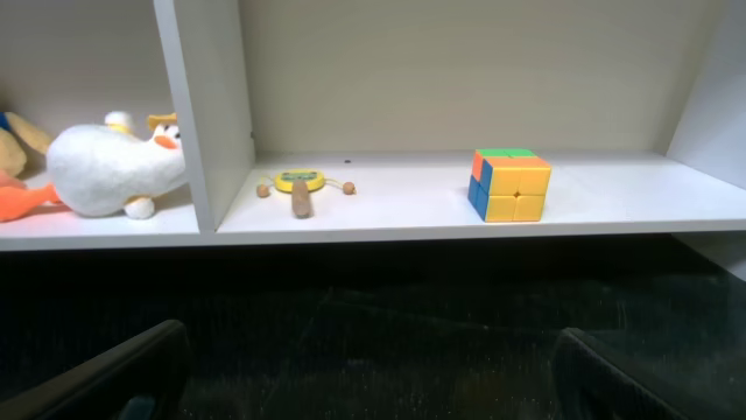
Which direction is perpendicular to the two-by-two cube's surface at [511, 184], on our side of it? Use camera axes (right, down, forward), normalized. (0.01, 0.46, -0.89)
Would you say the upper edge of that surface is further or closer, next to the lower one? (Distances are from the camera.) closer
